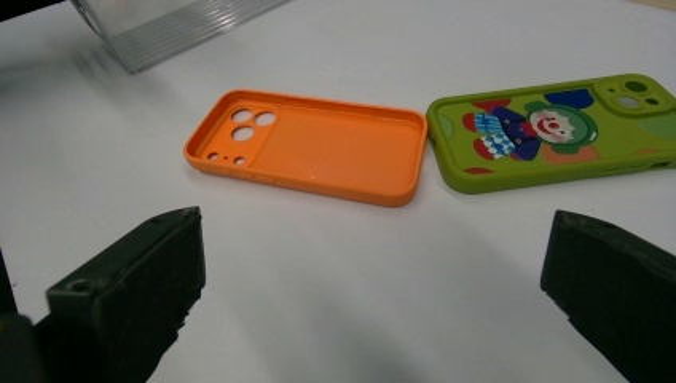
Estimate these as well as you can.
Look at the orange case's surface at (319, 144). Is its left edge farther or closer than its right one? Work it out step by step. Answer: Normal (right, down, forward): (-0.11, -0.60, -0.79)
Result: farther
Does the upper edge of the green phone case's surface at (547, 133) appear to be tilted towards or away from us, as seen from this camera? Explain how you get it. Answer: Normal (right, down, forward): (-0.11, -0.61, -0.78)
Result: away from us
